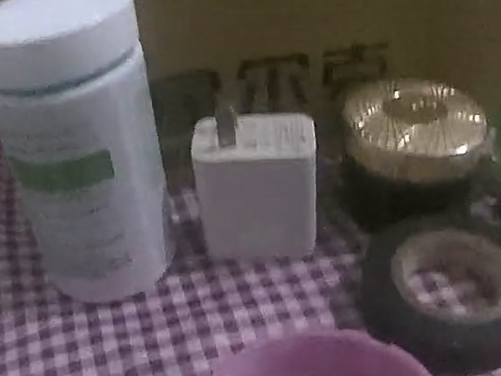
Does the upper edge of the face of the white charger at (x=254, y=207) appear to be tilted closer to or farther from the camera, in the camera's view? Closer.
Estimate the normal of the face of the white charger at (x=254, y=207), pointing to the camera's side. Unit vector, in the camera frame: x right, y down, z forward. [0.01, 0.57, -0.82]
